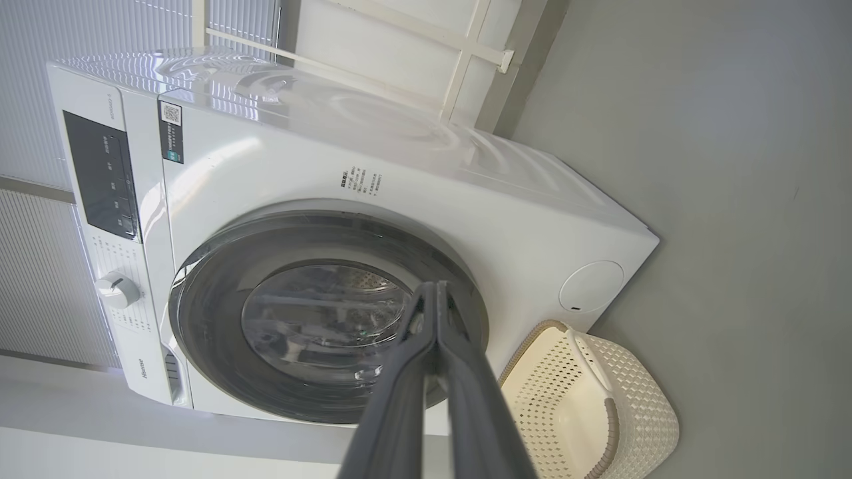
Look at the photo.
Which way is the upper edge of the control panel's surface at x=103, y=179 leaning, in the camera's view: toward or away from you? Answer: toward me
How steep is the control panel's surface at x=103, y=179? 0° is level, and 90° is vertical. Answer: 84°
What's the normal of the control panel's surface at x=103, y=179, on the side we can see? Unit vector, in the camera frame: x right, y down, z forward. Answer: (-0.03, 0.50, -0.87)
